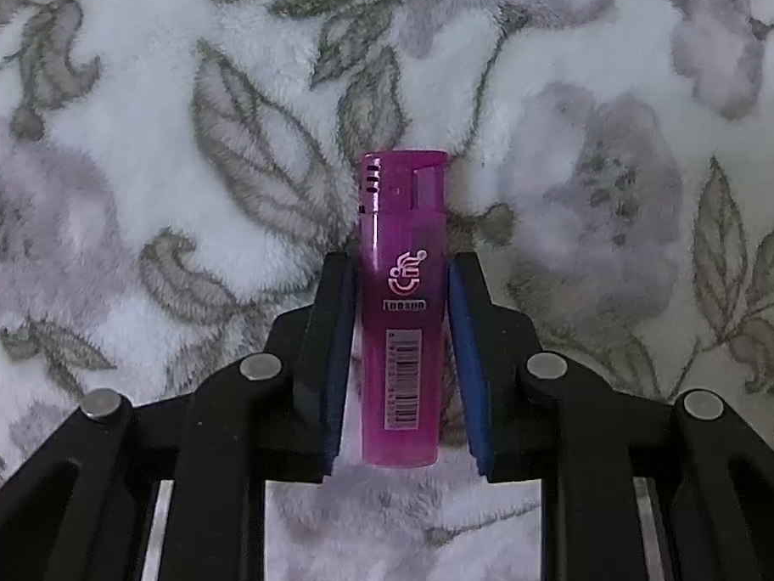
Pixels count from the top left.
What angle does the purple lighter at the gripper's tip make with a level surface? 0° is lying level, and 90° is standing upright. 2°
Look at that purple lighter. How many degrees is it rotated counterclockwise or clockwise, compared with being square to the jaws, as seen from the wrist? 1° counterclockwise
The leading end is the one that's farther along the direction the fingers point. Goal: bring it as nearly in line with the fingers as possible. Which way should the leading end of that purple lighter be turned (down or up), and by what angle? Turn it 69° down
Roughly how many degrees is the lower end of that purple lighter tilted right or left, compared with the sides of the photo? 1° right
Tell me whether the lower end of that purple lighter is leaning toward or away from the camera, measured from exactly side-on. Away
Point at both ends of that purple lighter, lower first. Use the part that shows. (403,467) and (399,150)
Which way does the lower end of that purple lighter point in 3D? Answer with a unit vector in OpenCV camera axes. x=0.01, y=0.98, z=0.20
